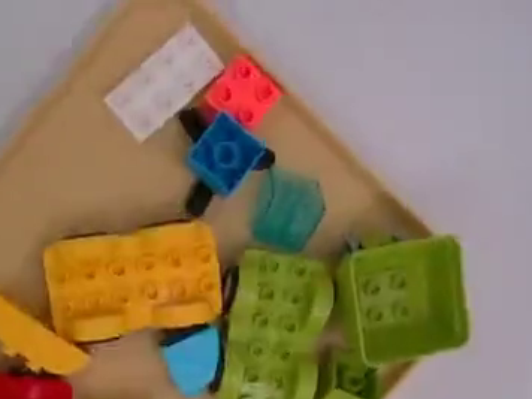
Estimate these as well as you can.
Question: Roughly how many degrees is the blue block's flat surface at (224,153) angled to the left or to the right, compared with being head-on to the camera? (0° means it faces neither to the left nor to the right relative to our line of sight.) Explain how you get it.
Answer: Normal (right, down, forward): (0.25, 0.06, -0.97)
Result: To the right by 10 degrees

